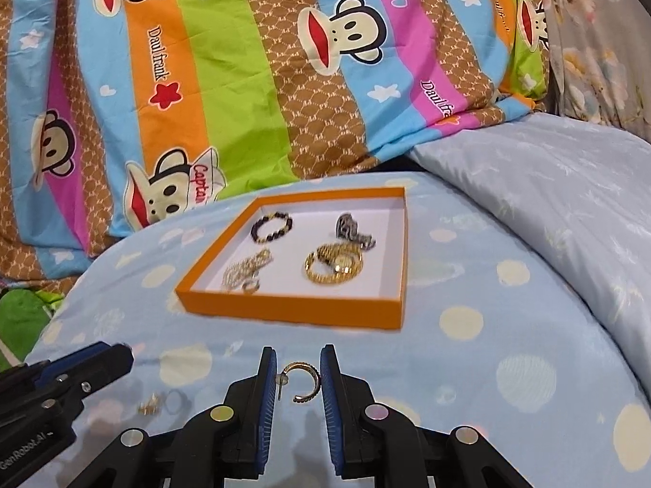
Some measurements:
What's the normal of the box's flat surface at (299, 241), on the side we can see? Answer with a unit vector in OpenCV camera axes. [-0.17, -0.83, -0.53]
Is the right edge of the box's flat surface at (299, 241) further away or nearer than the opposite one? Nearer.
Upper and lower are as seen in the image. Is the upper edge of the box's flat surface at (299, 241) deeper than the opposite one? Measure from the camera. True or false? True.
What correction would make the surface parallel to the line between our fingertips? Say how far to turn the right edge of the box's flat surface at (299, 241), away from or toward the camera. Turn it away from the camera by 13 deg.
